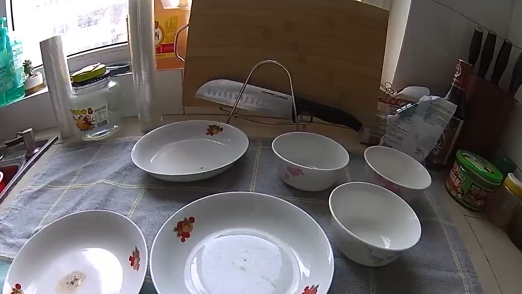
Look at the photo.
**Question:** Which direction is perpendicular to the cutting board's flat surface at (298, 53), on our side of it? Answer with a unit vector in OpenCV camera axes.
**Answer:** x=-0.03, y=0.15, z=-0.99

